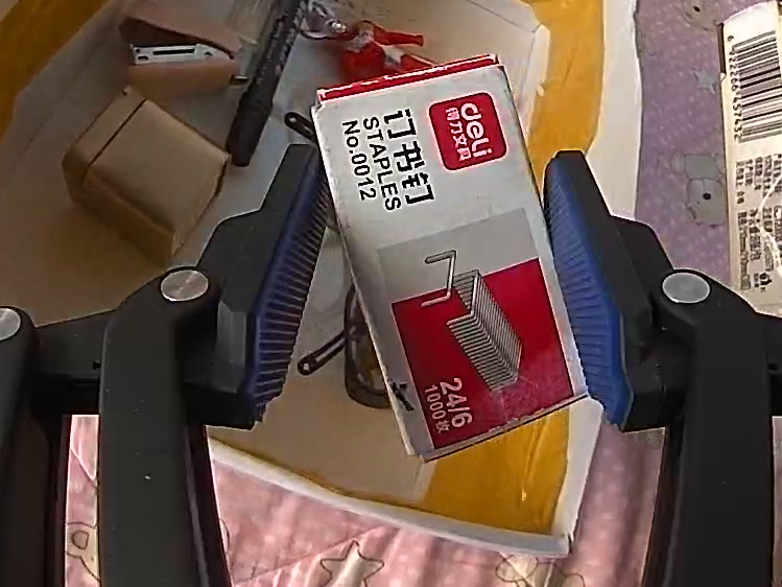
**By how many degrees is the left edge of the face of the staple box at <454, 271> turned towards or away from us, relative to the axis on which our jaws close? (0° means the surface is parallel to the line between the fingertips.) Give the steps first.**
Normal (right, down, forward): x=0.18, y=0.13, z=-0.98
Line between the fingertips: x=1.00, y=0.02, z=-0.05
Result: Towards us by 13°.

